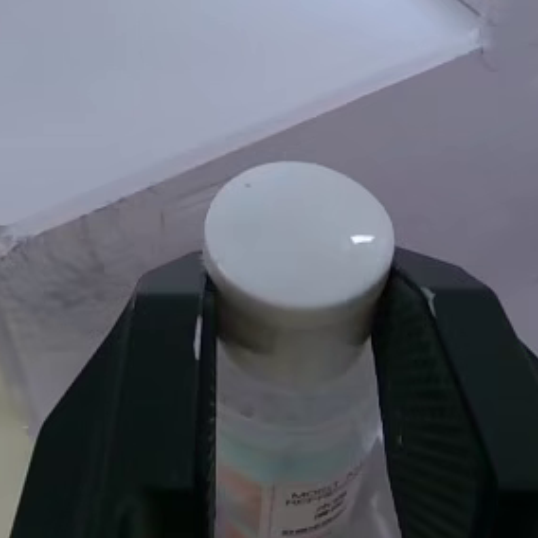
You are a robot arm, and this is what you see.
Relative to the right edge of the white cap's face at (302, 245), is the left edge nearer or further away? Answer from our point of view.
Nearer
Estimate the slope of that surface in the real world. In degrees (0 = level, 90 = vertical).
4°
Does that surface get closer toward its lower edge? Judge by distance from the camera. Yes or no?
Yes
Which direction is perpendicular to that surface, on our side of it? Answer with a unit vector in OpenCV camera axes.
(0.09, -0.65, -0.75)
